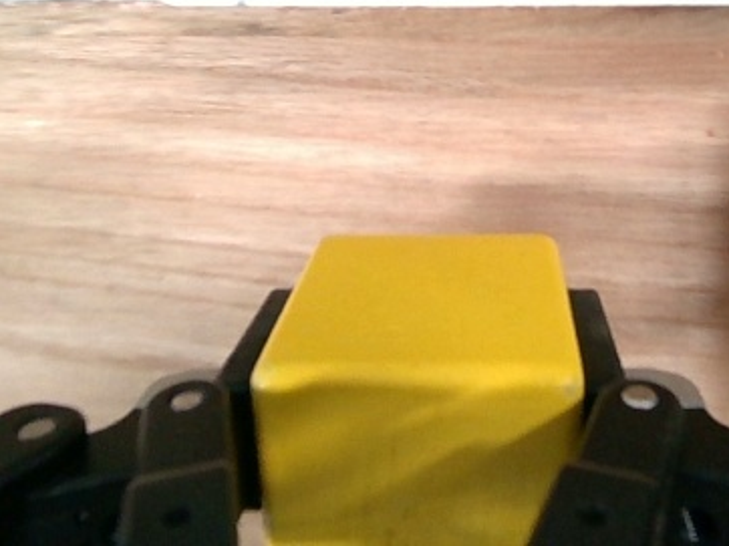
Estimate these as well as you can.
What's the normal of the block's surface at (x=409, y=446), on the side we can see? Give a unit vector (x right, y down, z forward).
x=-0.12, y=0.47, z=-0.87
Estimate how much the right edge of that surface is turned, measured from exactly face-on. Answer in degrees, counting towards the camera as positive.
5
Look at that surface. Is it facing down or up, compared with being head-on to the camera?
Down.
